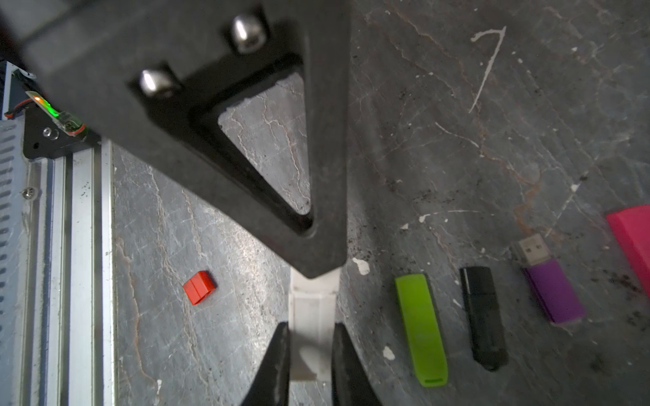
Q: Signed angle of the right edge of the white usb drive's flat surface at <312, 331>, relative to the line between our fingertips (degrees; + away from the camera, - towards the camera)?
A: 3
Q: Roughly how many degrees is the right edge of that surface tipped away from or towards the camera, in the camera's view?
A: 2° away
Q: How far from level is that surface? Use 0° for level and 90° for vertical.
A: 21°
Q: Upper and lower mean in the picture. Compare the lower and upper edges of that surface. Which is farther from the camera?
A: lower
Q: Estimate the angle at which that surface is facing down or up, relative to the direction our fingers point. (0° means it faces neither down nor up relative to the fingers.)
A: 19° up
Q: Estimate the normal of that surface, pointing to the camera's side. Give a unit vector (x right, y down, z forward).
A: x=0.09, y=0.13, z=-0.99
